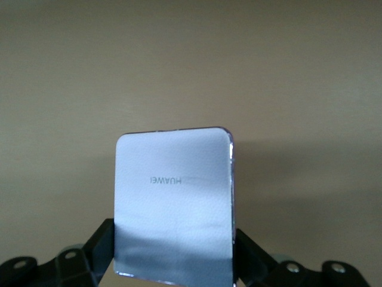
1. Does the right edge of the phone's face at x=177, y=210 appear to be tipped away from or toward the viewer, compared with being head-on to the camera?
Toward
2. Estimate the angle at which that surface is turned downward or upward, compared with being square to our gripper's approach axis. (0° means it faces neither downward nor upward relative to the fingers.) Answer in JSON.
{"direction": "up", "degrees": 11}
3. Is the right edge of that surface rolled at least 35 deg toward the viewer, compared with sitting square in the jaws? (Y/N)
N
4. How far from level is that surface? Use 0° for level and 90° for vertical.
14 deg
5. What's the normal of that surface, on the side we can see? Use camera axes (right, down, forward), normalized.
[-0.29, -0.07, -0.96]
